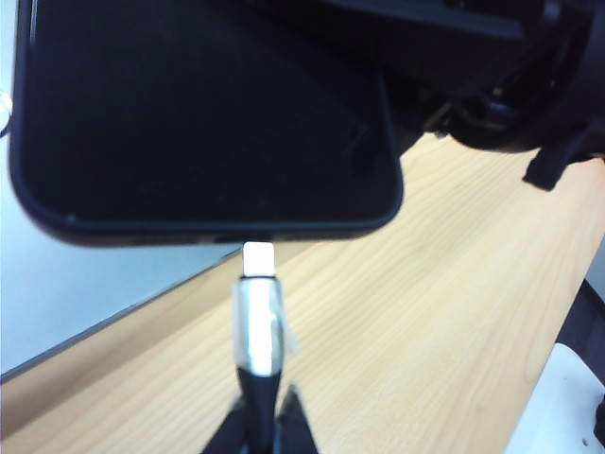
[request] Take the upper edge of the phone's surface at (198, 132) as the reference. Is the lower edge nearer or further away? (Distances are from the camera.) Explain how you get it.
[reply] Normal (right, down, forward): [0.35, -0.33, -0.88]
Result: nearer
